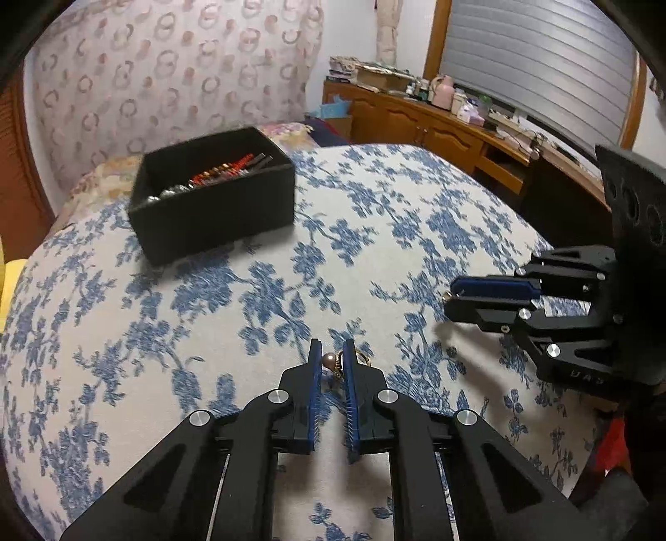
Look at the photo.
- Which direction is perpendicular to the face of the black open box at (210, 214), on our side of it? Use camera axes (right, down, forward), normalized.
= x=0.49, y=0.69, z=-0.53
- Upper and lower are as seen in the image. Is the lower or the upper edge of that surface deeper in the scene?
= Lower
